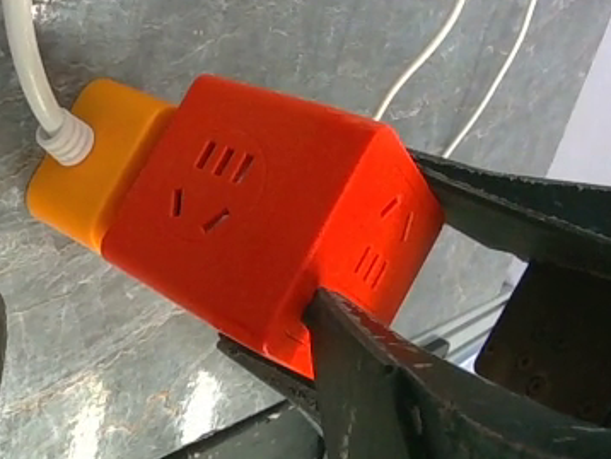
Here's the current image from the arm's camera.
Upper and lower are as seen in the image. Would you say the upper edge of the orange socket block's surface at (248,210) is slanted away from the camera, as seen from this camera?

Yes

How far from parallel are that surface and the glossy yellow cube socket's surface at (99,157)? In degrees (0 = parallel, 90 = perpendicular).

3 degrees

